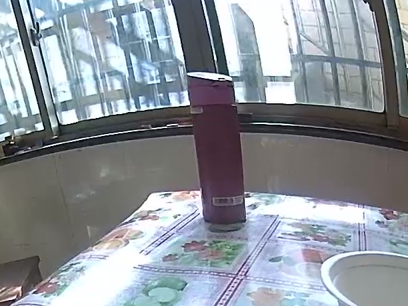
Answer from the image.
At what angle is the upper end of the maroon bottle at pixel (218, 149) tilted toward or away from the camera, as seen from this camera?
6 deg toward the camera.
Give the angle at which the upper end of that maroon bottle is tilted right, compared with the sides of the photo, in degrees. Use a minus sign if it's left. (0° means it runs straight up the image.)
-4
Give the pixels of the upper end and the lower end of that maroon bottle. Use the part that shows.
(210, 72) and (222, 229)
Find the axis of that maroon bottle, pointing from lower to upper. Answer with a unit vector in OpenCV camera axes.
x=-0.04, y=-0.99, z=-0.10
